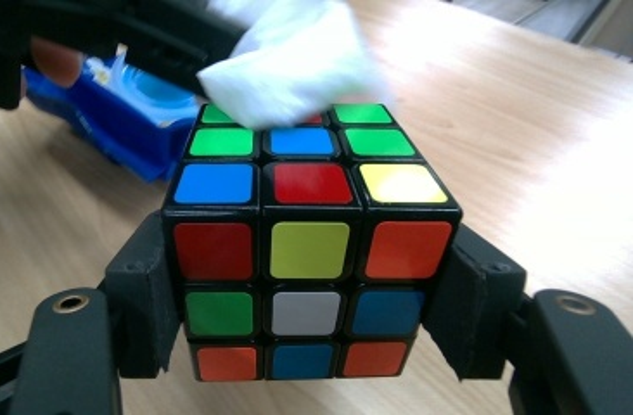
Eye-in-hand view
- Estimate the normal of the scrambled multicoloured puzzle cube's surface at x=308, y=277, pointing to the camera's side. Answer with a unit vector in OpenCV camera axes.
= x=0.15, y=0.53, z=-0.84
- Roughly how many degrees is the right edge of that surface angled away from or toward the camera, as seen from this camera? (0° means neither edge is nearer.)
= Away by 10°
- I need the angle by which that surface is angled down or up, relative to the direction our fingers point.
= Down by 14°
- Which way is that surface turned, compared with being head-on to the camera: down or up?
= Down
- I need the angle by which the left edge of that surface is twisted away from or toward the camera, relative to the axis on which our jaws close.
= Toward by 2°
